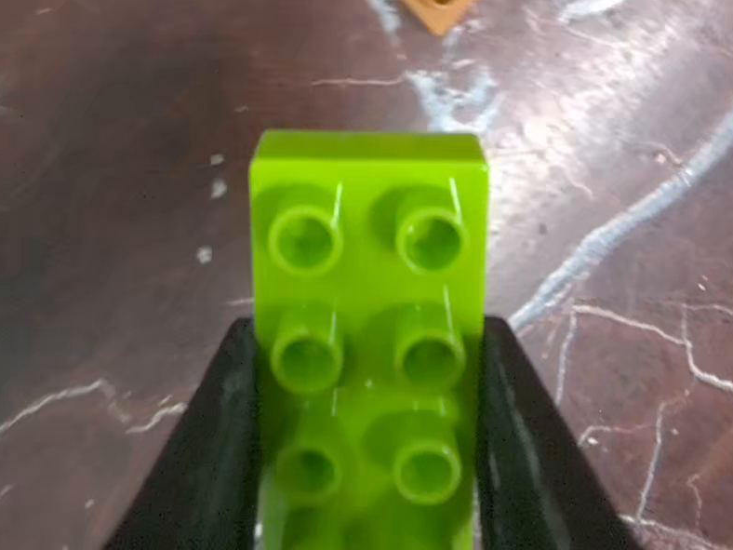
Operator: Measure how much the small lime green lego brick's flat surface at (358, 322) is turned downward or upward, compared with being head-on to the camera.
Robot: down by 33°
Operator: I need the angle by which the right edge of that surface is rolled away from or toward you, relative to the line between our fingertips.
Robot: toward by 1°
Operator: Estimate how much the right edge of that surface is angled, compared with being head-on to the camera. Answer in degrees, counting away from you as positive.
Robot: -1
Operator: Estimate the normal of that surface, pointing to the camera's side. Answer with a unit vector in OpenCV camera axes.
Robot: x=-0.01, y=0.49, z=-0.87
